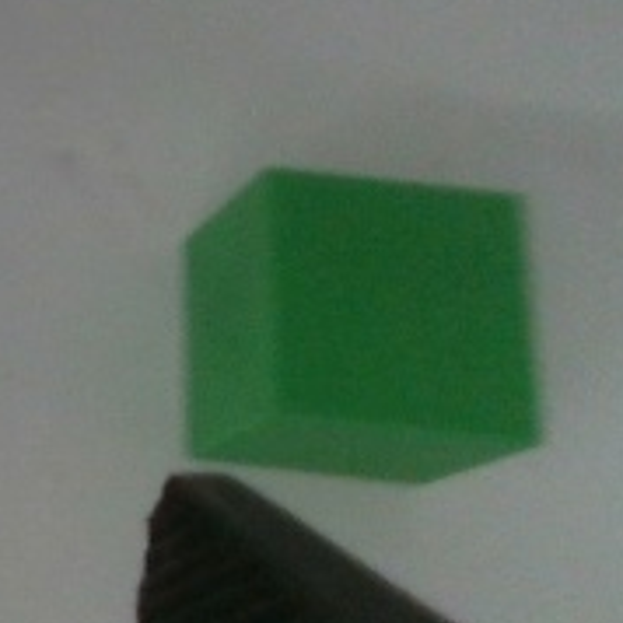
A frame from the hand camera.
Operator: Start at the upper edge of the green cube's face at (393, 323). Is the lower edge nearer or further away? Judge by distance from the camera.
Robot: nearer
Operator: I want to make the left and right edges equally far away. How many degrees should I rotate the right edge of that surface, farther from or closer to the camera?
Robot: turn it closer to the camera by 23°
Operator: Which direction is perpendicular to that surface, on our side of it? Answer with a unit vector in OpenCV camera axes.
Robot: x=0.33, y=-0.27, z=-0.90
